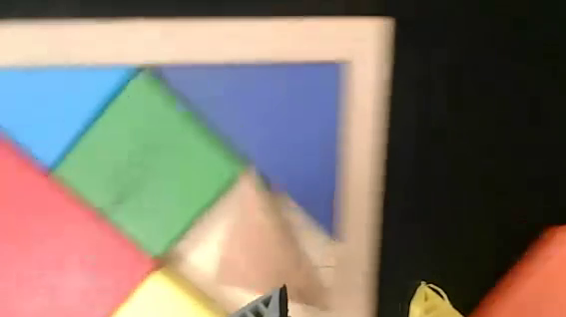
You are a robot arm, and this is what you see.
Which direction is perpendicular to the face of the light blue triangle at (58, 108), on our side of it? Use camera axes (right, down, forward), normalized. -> [0.00, 0.12, -0.99]
